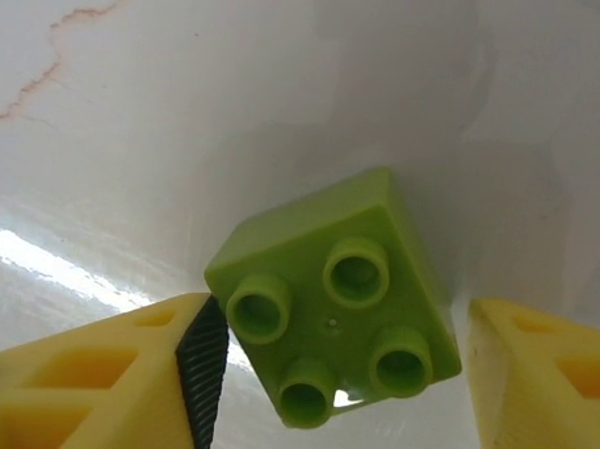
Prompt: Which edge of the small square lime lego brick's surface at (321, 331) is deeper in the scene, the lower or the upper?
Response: the lower edge

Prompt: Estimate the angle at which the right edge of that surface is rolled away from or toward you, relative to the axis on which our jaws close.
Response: toward me by 3 deg

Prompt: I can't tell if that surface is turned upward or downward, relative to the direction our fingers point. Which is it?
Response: upward

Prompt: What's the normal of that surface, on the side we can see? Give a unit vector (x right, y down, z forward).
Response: [-0.13, 0.34, -0.93]

